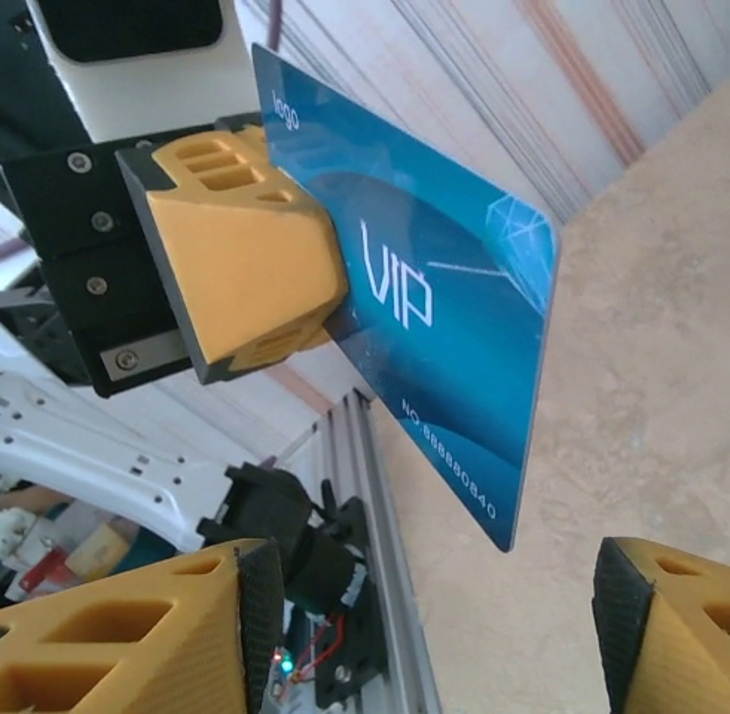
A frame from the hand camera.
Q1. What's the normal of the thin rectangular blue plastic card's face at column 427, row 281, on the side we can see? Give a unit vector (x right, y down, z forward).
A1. x=-0.89, y=0.33, z=-0.33

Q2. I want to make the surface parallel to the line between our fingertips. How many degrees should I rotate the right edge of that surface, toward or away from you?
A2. turn it away from me by 57°

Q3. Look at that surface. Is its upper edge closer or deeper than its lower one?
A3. closer

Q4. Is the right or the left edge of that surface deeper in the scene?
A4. left

